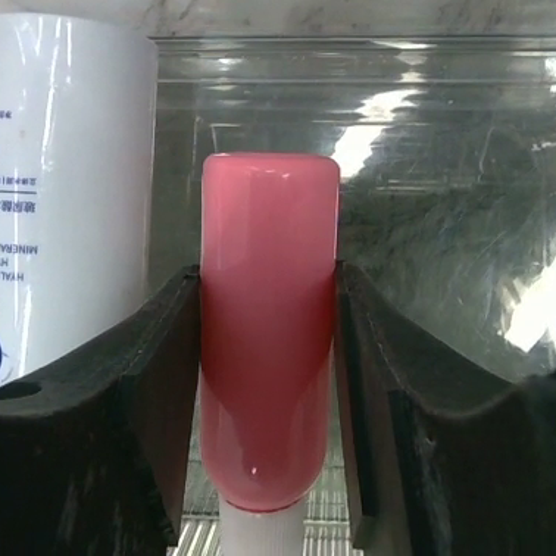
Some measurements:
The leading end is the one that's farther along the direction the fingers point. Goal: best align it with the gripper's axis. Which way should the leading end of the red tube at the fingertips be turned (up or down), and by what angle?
Turn it 49 degrees down.
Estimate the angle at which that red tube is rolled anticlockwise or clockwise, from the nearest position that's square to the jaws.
4 degrees clockwise.
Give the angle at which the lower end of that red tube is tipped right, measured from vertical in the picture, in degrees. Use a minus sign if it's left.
-2
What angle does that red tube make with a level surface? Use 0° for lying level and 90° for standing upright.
9 degrees.
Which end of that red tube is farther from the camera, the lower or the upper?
Lower.
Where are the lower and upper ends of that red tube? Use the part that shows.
(259, 512) and (271, 153)
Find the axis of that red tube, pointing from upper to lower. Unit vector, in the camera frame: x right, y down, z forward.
x=-0.03, y=0.96, z=0.27
